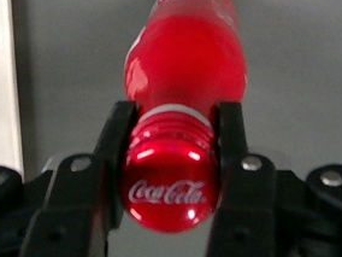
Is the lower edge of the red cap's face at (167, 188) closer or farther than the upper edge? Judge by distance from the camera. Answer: Farther.
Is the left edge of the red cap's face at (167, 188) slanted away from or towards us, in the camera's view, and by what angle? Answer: Away by 2°.
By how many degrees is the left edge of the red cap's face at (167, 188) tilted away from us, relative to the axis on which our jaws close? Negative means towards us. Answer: -2
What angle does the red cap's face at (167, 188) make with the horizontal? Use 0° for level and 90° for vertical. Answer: 3°.
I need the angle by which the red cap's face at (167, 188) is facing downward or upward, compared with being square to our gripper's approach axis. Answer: Down by 3°.
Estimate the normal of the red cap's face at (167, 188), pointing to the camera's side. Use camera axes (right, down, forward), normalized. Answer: x=-0.03, y=0.48, z=-0.88
